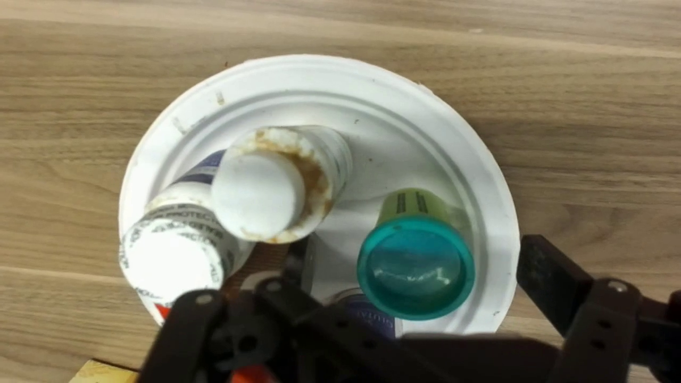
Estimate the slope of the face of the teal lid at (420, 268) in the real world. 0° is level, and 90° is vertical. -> 8°.
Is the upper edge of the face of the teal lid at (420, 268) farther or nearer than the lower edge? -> Nearer.
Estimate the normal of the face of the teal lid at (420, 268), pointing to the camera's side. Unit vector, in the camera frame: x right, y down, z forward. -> [-0.17, 0.26, -0.95]
